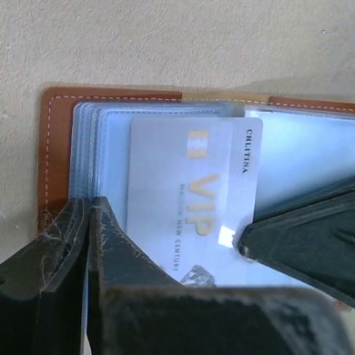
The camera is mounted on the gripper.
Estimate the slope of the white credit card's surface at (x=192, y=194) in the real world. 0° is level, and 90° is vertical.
13°
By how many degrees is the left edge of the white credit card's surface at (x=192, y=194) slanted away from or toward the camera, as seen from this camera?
toward by 22°
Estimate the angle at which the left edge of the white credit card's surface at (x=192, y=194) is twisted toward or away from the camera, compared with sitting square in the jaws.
toward by 10°
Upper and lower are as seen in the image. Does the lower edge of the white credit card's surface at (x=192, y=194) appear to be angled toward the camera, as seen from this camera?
nope
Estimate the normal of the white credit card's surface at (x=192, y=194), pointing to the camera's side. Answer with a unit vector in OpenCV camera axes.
x=0.33, y=0.26, z=-0.91
